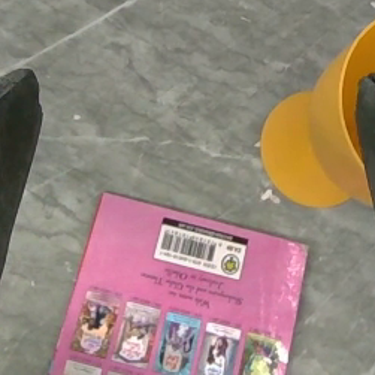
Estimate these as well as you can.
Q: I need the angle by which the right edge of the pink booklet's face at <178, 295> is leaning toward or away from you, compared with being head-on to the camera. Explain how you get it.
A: Normal (right, down, forward): [0.04, -0.05, -1.00]
Result: Away from me by 2 degrees.
